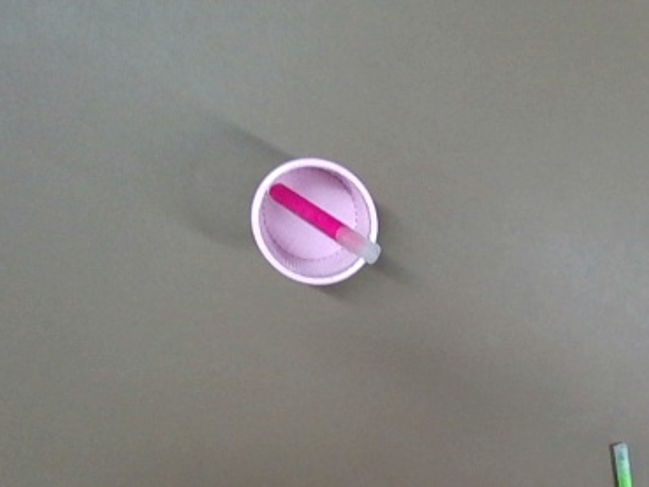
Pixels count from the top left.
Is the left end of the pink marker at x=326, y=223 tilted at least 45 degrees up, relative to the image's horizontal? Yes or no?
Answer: no
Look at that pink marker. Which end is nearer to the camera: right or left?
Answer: right
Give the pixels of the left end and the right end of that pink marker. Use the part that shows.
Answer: x=271, y=187 and x=378, y=258
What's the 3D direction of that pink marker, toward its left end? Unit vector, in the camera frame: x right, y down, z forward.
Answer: x=-0.61, y=-0.41, z=0.68
